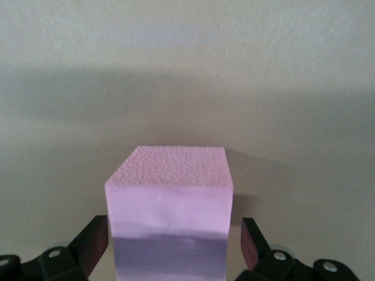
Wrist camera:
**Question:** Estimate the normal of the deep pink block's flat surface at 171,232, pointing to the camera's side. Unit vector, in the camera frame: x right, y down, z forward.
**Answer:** [-0.07, 0.31, -0.95]

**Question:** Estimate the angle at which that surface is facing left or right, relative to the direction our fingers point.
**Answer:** Left by 4 degrees

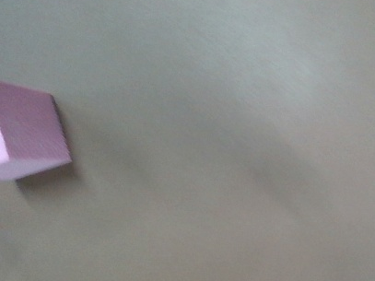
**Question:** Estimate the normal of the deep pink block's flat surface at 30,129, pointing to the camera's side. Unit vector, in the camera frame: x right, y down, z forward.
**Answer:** [0.87, -0.31, -0.39]

